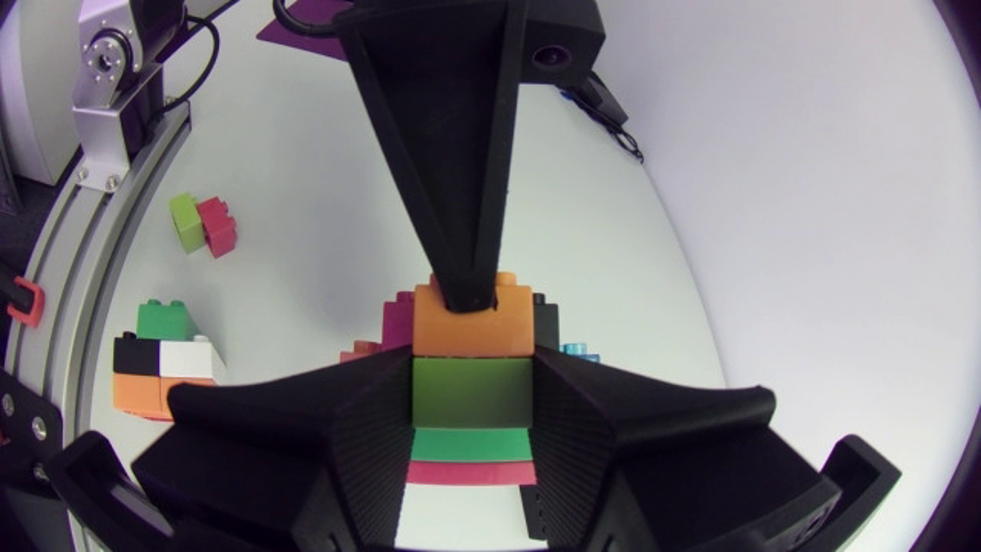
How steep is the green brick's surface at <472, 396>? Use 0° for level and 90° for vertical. 39°
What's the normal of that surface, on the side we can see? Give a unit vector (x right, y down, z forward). (0.03, -0.10, -0.99)
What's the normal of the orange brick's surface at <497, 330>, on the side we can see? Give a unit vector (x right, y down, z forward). (0.02, -0.26, -0.97)
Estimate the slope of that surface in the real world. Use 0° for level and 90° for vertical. 35°
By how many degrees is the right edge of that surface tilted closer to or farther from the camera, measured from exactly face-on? farther by 3°
